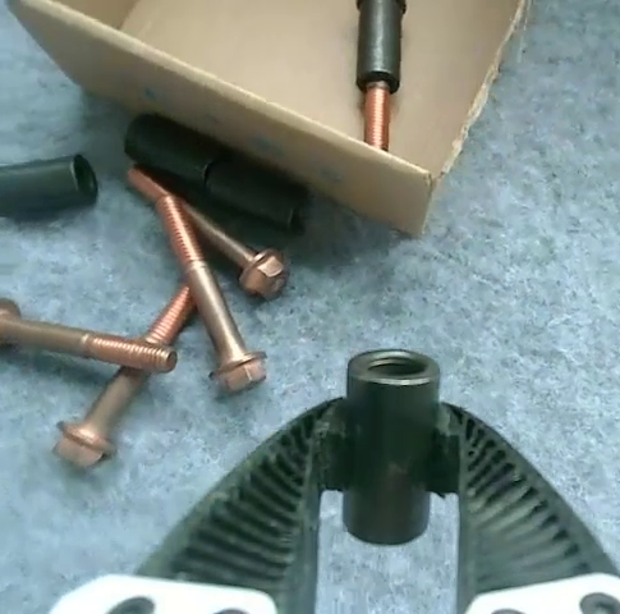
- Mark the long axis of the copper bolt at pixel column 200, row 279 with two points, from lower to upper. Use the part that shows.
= column 247, row 387 and column 149, row 162
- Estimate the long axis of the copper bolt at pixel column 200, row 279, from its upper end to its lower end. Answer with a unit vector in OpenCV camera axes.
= (0.40, 0.87, -0.28)
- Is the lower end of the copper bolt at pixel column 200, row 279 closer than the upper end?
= Yes
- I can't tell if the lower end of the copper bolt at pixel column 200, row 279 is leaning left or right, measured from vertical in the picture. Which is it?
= Right
